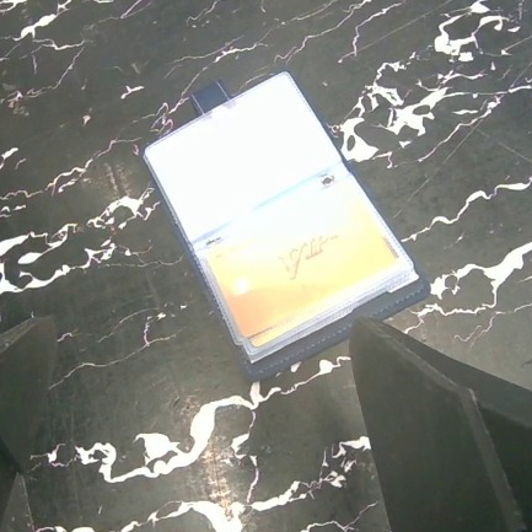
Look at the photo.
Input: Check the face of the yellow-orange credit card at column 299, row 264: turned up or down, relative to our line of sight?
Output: Up
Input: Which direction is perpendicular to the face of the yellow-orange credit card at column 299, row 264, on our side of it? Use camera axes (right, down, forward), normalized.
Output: (-0.14, -0.31, -0.94)
